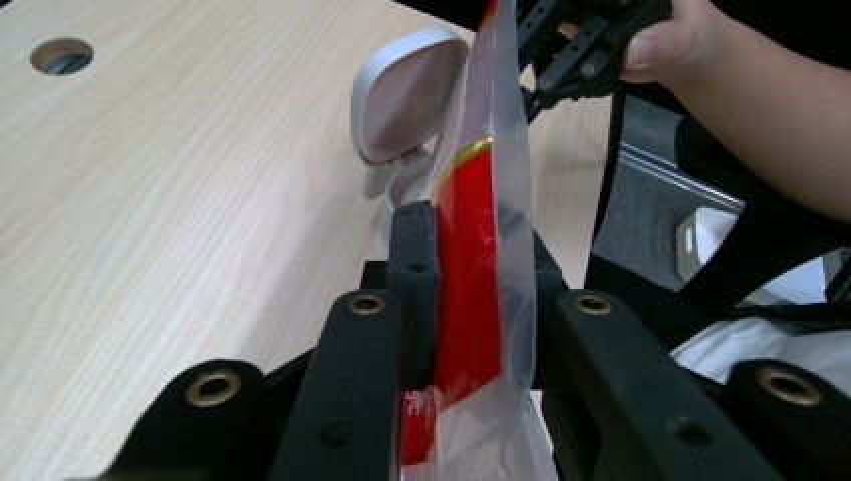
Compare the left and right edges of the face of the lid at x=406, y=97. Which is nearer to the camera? The left edge
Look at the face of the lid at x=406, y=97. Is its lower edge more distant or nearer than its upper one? More distant
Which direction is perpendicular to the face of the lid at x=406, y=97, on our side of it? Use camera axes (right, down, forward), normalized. [0.64, 0.71, -0.29]
